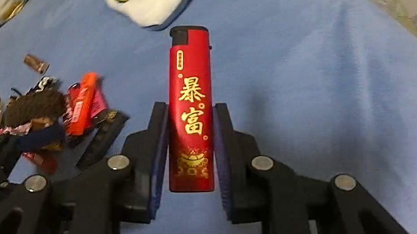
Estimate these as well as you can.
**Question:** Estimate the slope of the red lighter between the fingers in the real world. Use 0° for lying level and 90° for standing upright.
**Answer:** 18°

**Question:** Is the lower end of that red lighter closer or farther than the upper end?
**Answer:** closer

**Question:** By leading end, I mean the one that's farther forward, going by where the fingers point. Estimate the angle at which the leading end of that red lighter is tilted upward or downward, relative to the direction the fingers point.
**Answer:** up by 50°

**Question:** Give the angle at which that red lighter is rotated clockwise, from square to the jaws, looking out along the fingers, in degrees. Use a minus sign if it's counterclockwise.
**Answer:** 0

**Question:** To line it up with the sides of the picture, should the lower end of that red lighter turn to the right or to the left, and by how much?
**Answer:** 0°

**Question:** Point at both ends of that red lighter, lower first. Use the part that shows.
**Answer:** <190, 191> and <190, 26>

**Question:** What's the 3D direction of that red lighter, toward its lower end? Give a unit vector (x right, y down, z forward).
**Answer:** (0.02, 0.99, -0.14)

